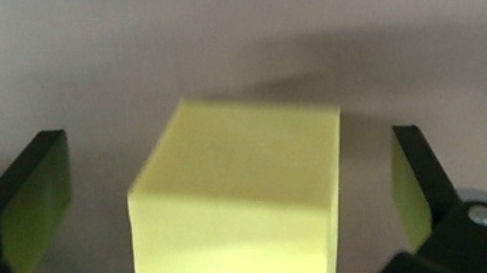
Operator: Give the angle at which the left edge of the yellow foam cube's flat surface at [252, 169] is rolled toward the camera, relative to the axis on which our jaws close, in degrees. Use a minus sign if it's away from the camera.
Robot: 1
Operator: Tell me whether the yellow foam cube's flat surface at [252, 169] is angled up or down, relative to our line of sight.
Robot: up
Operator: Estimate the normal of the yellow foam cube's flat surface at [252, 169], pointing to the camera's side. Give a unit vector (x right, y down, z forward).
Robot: x=-0.01, y=-0.91, z=-0.42
